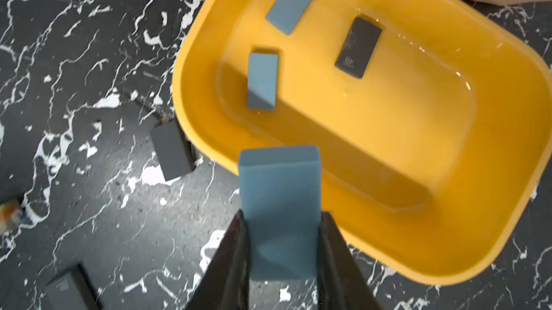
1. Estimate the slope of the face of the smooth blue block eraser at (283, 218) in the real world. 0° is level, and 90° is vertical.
11 degrees
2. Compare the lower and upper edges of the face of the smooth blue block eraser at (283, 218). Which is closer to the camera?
The upper edge
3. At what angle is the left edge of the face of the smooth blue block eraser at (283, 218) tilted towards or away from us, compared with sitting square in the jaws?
1 degree towards us
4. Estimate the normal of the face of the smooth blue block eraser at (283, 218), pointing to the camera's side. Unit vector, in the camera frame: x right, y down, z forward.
[-0.02, 0.45, -0.89]
